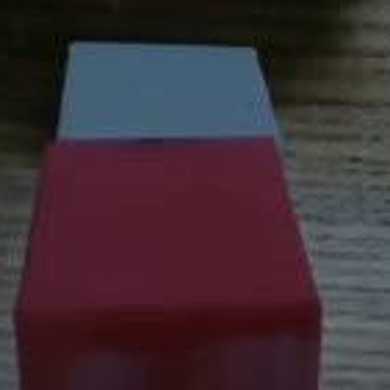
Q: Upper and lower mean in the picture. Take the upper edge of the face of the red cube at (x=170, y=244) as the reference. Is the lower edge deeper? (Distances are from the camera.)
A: No
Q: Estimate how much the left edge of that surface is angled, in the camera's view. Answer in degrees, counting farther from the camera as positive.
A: -2
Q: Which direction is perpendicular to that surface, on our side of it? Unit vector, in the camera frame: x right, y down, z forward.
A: x=0.03, y=-0.81, z=-0.58
